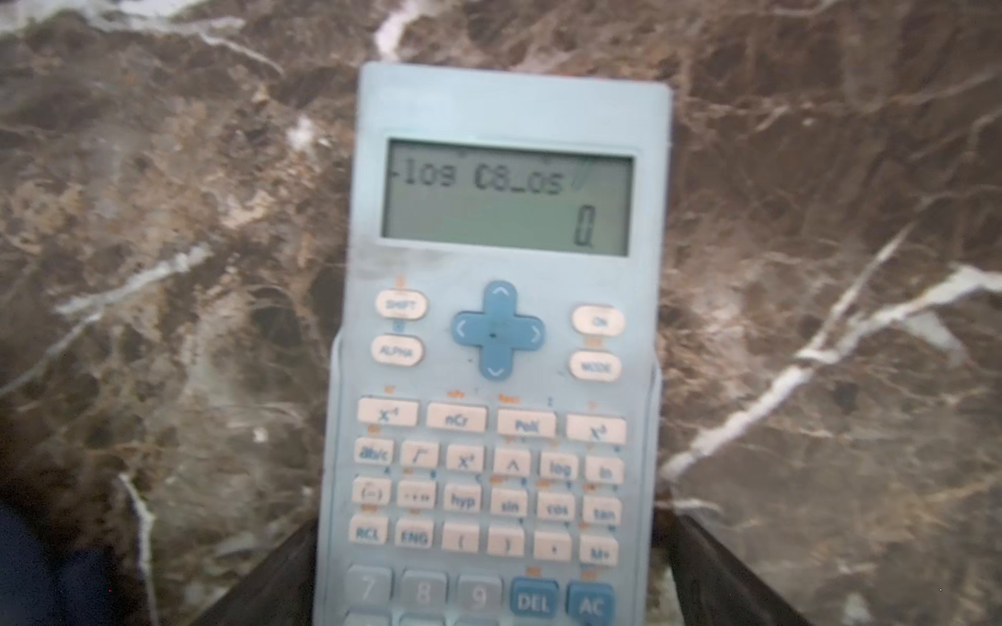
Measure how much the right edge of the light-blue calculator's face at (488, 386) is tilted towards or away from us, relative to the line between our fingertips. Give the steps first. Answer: Normal (right, down, forward): (0.02, -0.04, -1.00)
Line between the fingertips: (1.00, 0.00, 0.02)
Result: 0 degrees
